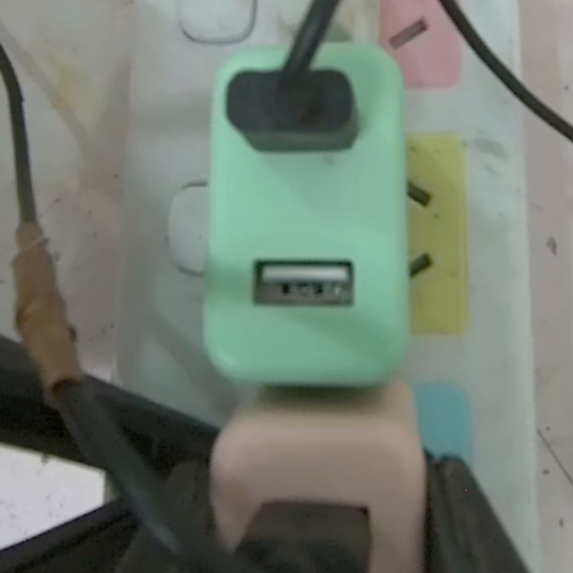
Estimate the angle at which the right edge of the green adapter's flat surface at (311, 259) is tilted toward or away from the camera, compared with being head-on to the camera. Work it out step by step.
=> Normal (right, down, forward): x=-0.11, y=0.03, z=-0.99
Result: 4 degrees toward
